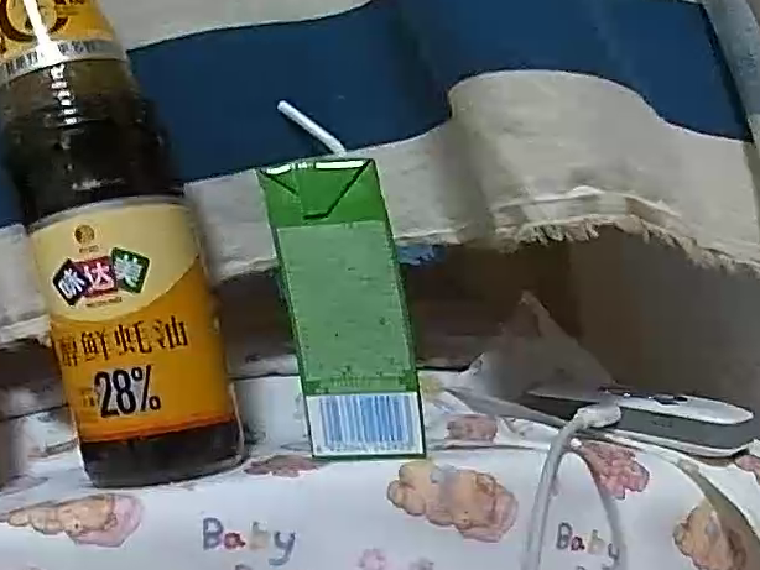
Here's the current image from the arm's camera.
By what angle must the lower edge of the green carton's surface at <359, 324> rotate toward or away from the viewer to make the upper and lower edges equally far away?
turn it 1° away from the viewer
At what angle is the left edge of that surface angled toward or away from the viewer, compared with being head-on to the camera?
1° toward
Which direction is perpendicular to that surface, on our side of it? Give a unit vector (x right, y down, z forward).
[0.04, -0.06, -1.00]
